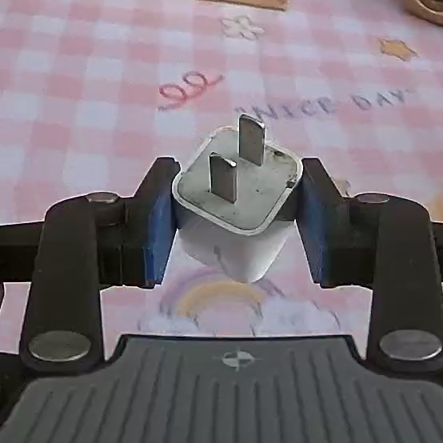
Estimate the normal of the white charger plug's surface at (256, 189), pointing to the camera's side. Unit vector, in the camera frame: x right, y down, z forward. [-0.01, -0.49, -0.87]
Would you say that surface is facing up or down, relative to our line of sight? Up
